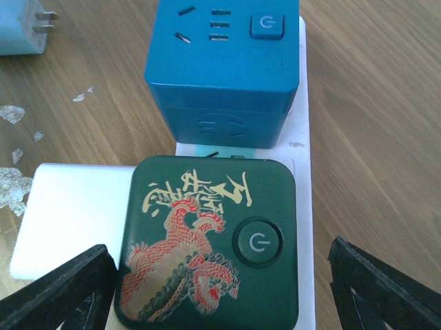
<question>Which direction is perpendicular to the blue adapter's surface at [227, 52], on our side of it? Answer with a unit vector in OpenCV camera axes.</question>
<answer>x=-0.03, y=-0.30, z=-0.95</answer>
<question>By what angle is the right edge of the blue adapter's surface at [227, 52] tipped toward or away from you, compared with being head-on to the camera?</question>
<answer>0°</answer>
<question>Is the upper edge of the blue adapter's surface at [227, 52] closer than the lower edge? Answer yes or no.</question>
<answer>No</answer>
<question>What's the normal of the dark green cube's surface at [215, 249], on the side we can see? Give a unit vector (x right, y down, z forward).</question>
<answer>x=-0.03, y=-0.33, z=-0.95</answer>
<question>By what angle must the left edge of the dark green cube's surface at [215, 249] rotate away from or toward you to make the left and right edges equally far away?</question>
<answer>Turn it 3° toward me</answer>
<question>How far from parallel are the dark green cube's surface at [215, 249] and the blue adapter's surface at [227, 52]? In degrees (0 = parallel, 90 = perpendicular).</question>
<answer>2°</answer>
